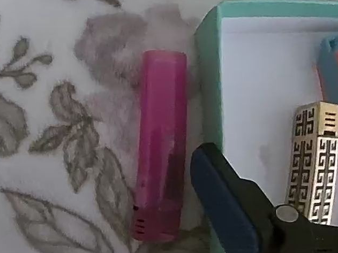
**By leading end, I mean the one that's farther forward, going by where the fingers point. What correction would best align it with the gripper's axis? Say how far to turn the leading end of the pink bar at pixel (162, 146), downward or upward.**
turn it downward by 59°

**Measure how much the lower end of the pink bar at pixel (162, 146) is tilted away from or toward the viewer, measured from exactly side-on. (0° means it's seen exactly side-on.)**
toward the viewer by 1°

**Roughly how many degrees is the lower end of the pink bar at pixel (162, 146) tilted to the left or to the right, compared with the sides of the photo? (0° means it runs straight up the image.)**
to the left by 3°

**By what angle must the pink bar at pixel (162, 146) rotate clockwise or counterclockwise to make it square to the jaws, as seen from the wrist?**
turn it counterclockwise by 5°

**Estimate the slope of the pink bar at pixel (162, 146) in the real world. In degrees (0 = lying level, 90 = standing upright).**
1°

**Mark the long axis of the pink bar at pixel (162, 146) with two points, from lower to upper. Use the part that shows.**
(154, 241) and (164, 50)

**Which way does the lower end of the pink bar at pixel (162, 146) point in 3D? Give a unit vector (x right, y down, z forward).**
(-0.03, 1.00, -0.07)

